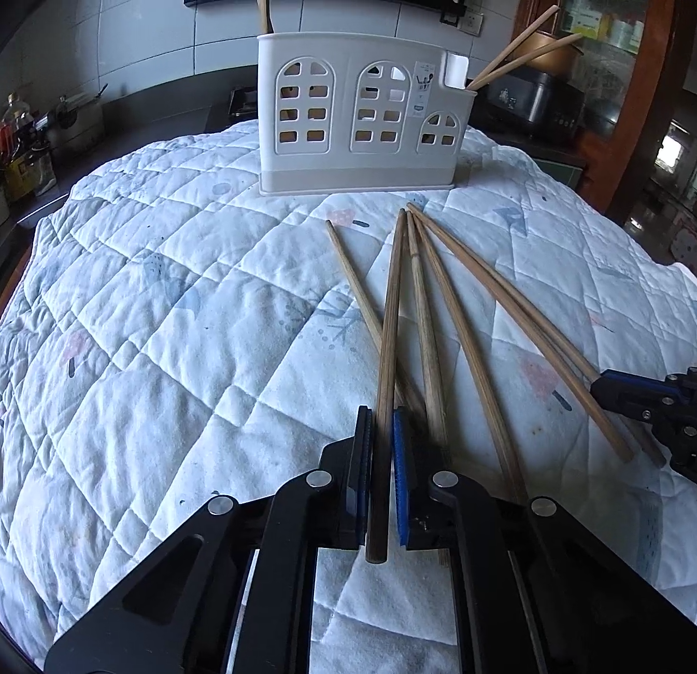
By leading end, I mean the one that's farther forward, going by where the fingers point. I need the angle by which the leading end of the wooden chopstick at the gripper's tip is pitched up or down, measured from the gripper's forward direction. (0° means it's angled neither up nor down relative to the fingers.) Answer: 31° up.
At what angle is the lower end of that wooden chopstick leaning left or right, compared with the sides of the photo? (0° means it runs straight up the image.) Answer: 4° left.
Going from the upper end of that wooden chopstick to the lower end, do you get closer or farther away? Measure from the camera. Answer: Closer.
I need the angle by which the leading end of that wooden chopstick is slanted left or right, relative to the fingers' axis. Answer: 5° right.
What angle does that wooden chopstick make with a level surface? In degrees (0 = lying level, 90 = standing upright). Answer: 4°.
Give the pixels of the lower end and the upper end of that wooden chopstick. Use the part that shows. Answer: [373, 563] and [398, 208]
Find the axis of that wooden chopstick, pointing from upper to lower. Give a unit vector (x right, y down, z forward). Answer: (-0.14, 0.72, -0.68)
